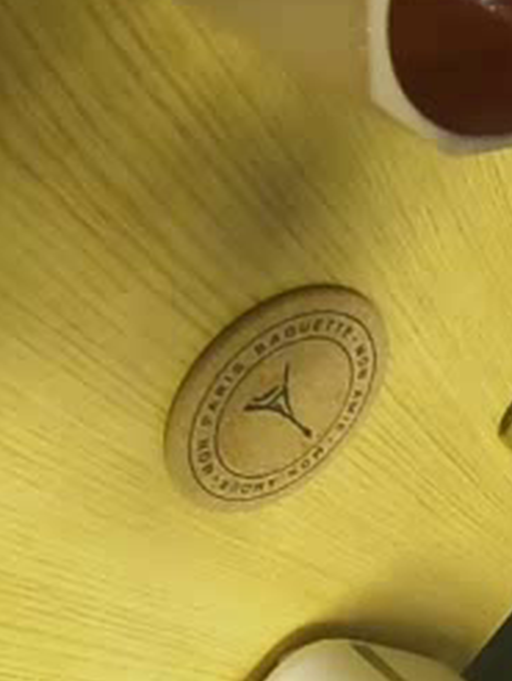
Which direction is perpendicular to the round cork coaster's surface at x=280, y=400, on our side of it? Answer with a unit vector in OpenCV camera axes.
x=0.60, y=0.39, z=-0.70
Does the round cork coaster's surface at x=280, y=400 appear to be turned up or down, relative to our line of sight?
down
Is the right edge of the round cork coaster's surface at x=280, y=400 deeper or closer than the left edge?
deeper
